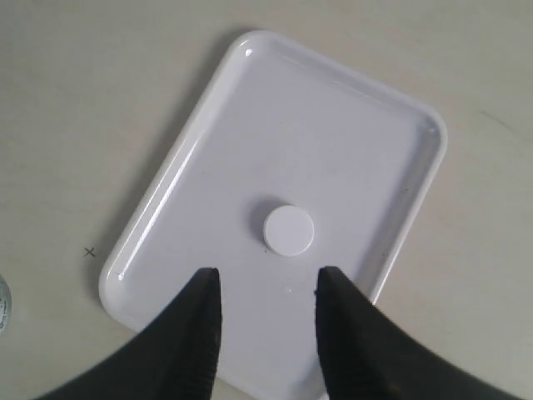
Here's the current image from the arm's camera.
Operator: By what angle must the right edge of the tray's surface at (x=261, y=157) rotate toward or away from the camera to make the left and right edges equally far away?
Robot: turn it away from the camera by 1 deg
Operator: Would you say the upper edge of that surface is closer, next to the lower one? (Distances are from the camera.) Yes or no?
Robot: no
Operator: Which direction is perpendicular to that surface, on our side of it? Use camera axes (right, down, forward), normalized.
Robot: [-0.01, -0.13, -0.99]
